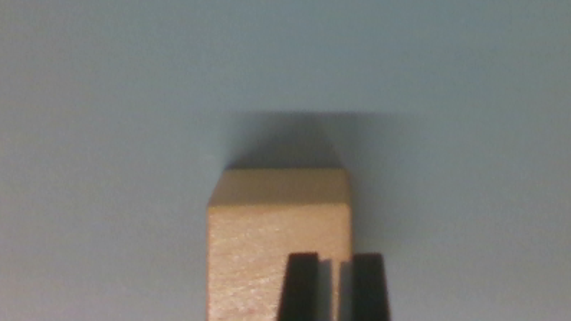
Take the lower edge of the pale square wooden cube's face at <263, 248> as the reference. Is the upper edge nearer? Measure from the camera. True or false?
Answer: true
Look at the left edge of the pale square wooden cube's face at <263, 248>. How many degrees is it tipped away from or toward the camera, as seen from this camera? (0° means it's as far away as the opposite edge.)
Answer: 4 degrees away
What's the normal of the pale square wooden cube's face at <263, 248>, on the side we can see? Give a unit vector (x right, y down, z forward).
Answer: x=-0.05, y=0.24, z=-0.97
